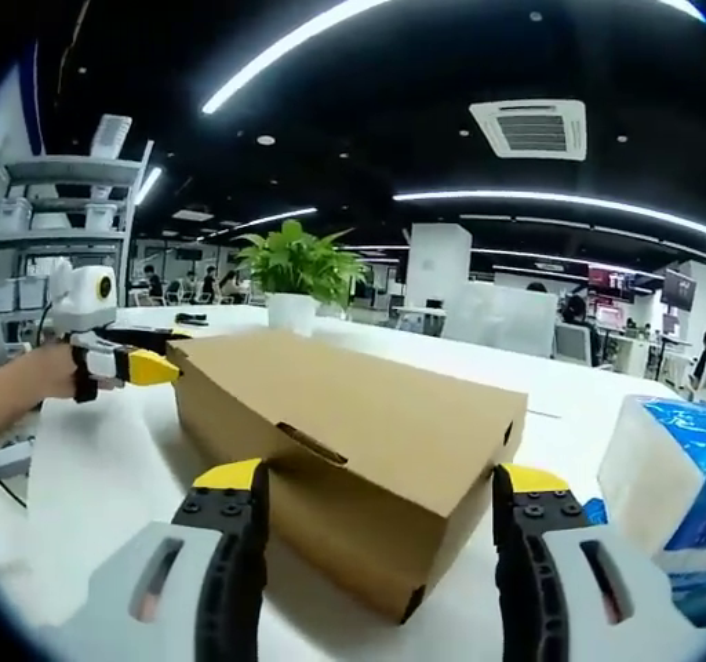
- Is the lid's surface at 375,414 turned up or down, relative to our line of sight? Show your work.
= Normal (right, down, forward): (0.03, -0.98, -0.18)
Result: Up
